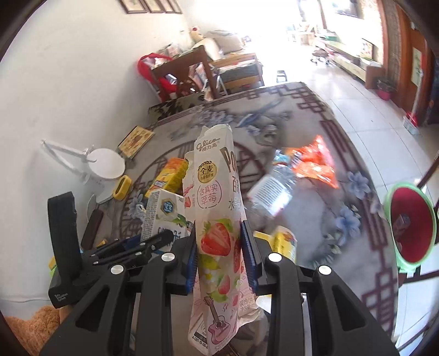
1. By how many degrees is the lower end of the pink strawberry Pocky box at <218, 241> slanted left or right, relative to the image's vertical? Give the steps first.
Ends: lower <222, 354>; upper <214, 124>
Result: right by 2 deg
